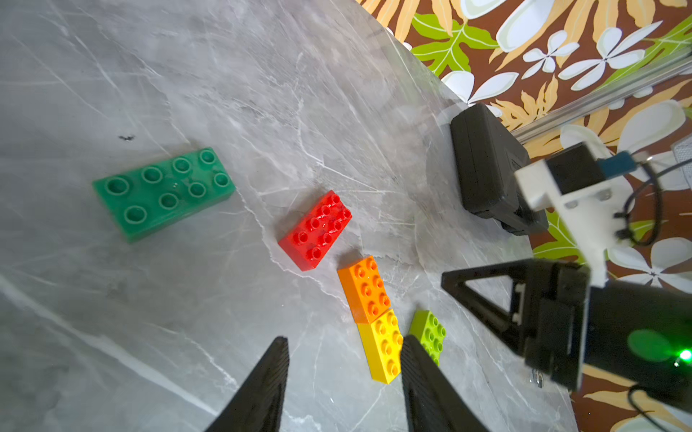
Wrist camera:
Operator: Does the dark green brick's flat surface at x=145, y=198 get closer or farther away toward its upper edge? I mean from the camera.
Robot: Farther away
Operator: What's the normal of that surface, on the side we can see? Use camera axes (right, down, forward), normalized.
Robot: (0.63, -0.27, -0.73)
